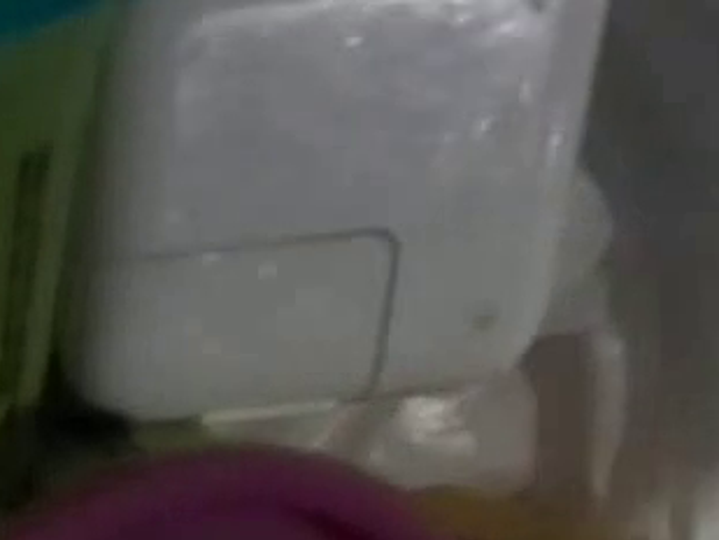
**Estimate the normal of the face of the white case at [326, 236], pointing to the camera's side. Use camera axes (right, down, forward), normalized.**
[0.43, 0.22, -0.88]

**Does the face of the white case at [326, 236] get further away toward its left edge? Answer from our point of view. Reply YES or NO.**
NO

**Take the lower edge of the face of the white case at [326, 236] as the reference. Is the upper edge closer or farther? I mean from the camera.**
Closer.

